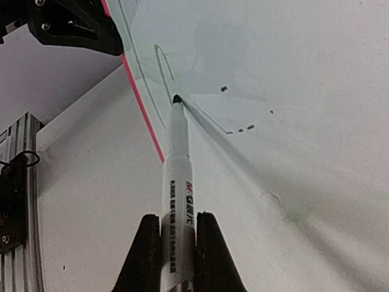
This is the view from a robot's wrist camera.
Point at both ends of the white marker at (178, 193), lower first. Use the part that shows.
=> (179, 291) and (178, 95)
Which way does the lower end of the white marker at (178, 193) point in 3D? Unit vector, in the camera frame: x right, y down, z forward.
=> [0.04, 0.69, -0.72]
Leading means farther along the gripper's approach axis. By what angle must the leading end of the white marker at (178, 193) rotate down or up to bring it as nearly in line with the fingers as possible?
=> Turn it down by 2°
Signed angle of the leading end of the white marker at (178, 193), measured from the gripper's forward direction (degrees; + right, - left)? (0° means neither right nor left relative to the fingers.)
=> 0
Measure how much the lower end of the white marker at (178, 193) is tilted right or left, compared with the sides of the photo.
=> 0°
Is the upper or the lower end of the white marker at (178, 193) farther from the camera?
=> The upper end
